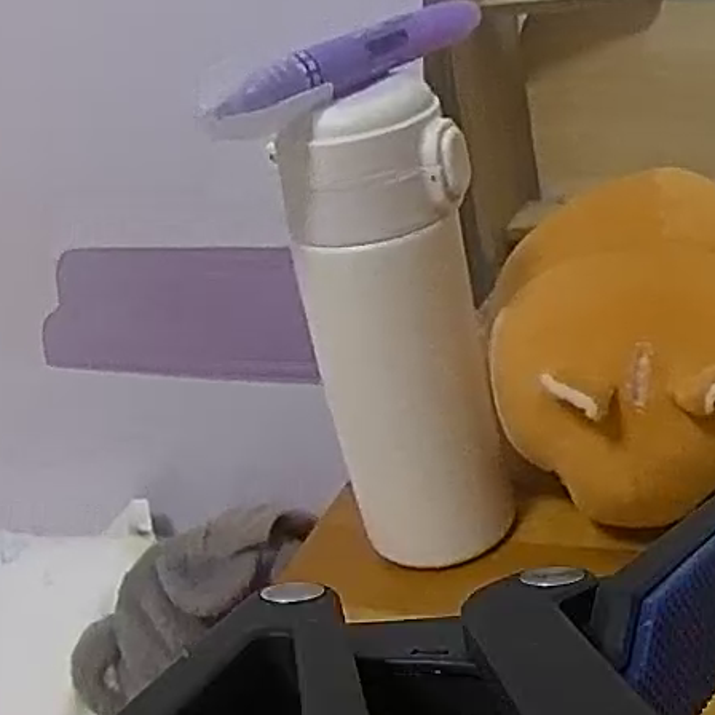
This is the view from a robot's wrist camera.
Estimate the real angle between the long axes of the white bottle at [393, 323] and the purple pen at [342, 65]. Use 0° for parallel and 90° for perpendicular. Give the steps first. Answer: Ends: upper [353, 78]; lower [452, 564]
Axis, lower to upper (right, down, forward): [-0.20, -0.88, -0.44]
Other ends: right [480, 10]; left [207, 125]
Other axis, left to right: [0.66, -0.46, 0.59]
Result: 90 degrees.
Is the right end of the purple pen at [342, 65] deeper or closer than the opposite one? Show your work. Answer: Ends: right [480, 10]; left [207, 125]
Axis, left to right (right, down, forward): [0.66, -0.46, 0.59]
Result: Deeper.
